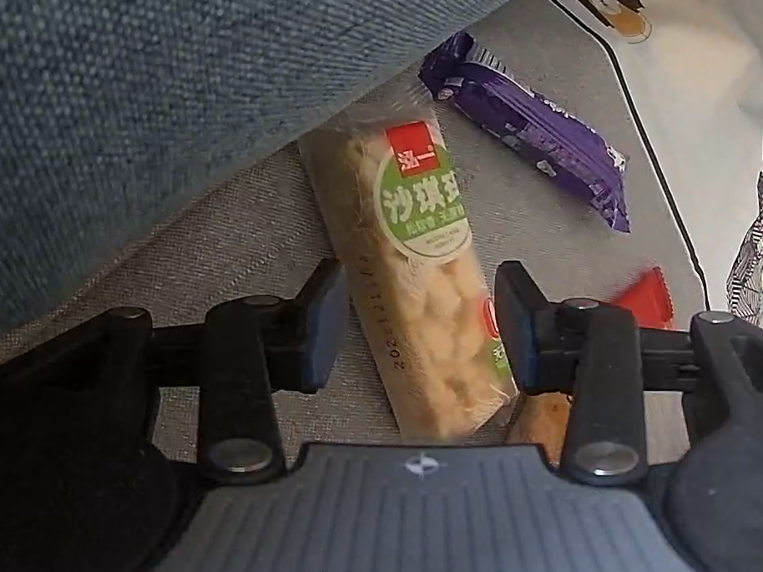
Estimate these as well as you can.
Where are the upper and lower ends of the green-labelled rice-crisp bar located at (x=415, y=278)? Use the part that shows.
(x=371, y=115) and (x=460, y=439)
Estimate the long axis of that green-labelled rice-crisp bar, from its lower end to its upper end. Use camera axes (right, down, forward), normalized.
(-0.26, -0.95, -0.18)
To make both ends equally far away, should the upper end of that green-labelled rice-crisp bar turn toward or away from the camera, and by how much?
turn it away from the camera by 11°
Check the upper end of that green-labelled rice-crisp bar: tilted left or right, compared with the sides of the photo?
left
